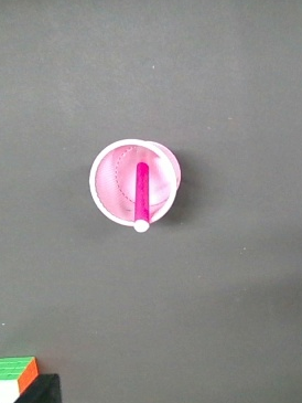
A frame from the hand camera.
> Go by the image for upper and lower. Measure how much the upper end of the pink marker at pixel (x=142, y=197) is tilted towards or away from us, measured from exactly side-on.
47 deg away
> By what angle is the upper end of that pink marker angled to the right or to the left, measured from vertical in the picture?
0 deg
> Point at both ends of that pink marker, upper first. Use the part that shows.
(x=142, y=162) and (x=142, y=232)
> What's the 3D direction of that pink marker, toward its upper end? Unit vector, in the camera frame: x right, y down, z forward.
[-0.01, -0.69, 0.72]
